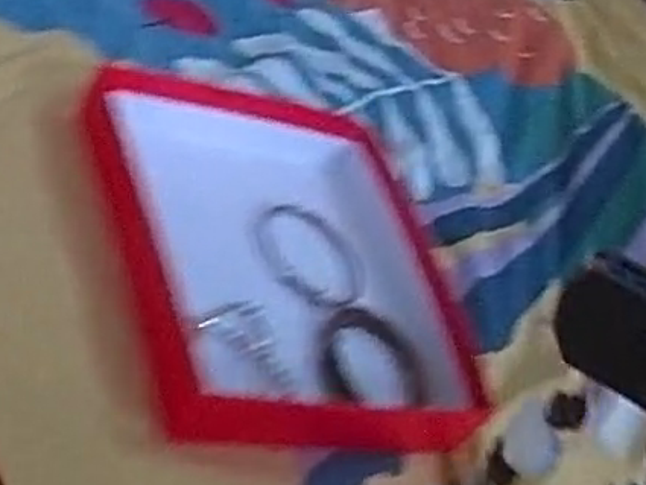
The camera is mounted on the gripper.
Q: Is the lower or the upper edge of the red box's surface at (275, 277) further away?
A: The upper edge
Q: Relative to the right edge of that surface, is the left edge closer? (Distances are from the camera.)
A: Yes
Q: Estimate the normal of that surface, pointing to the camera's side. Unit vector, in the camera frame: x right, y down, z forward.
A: [0.54, -0.65, -0.54]
